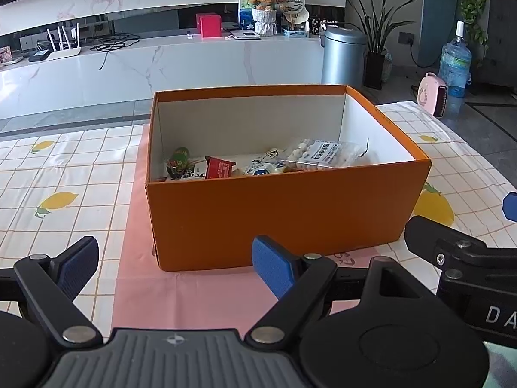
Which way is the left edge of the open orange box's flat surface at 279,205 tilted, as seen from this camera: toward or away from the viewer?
Toward the viewer

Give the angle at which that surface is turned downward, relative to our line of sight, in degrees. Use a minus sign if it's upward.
42

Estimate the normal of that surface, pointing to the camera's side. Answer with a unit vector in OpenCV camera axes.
x=0.22, y=0.62, z=-0.75

